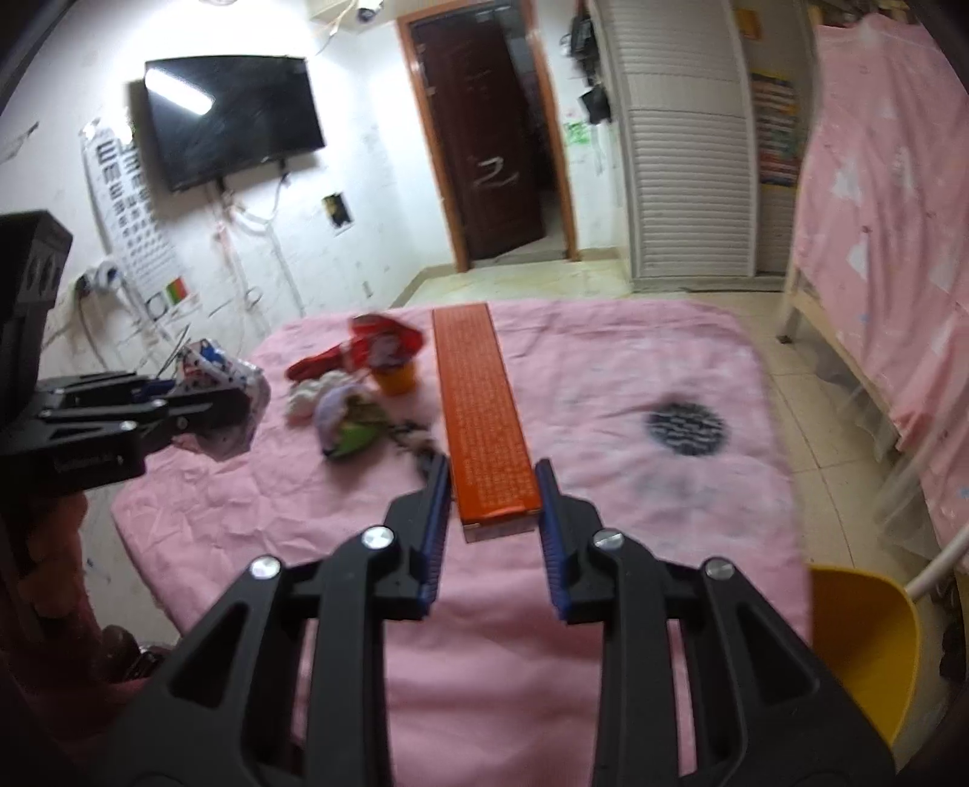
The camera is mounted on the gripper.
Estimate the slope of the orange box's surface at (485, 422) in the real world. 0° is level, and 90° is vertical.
17 deg
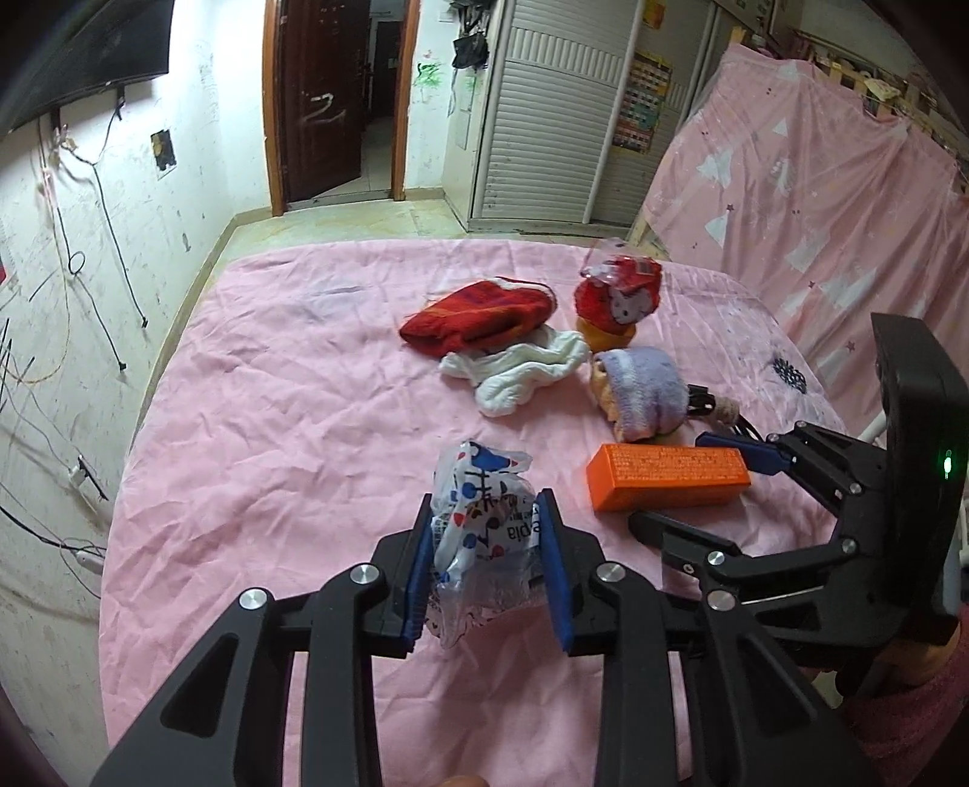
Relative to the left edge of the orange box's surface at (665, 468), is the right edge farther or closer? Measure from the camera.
Farther
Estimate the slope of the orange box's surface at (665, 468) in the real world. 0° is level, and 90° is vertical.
2 deg
